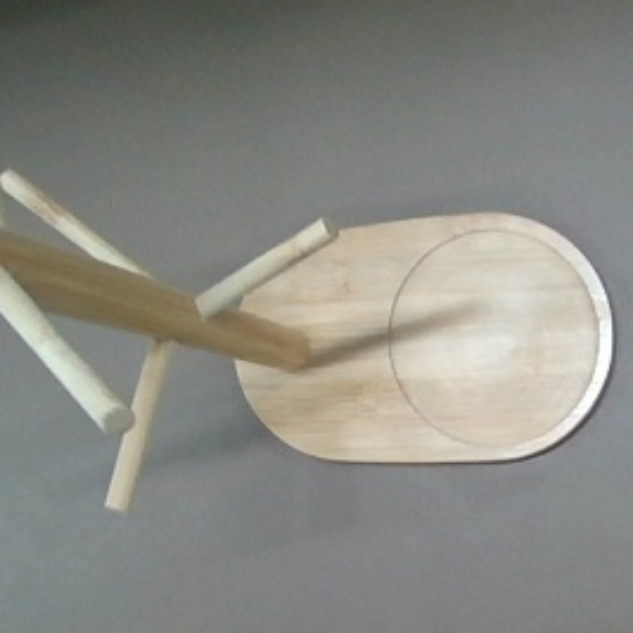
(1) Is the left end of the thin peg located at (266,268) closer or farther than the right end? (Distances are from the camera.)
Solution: Farther.
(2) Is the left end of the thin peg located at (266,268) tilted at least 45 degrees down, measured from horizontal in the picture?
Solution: No.
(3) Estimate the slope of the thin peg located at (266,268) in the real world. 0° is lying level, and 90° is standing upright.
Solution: 17 degrees.
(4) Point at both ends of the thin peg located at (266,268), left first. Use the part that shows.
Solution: (199,310) and (333,226)
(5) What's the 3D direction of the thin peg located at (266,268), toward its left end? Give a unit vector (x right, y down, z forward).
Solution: (-0.72, 0.44, 0.54)
